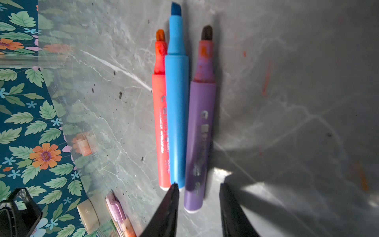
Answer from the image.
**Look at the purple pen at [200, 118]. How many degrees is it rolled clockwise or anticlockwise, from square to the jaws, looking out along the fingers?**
4° clockwise

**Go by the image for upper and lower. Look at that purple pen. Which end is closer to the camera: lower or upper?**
upper

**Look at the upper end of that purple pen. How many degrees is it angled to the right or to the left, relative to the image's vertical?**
5° right

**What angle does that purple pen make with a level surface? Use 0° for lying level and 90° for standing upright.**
1°

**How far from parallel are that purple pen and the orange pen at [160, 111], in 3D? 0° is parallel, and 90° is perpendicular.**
4°

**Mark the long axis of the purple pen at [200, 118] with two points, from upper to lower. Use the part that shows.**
[208, 25] and [193, 213]

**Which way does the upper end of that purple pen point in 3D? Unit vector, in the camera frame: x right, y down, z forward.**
x=0.05, y=-0.93, z=-0.37

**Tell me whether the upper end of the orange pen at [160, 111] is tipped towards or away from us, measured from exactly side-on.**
towards

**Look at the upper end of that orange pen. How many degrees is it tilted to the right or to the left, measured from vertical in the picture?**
2° left

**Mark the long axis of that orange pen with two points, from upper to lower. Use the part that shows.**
[158, 28] and [164, 190]

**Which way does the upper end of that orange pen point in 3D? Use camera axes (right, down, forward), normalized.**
x=0.02, y=-0.95, z=-0.31

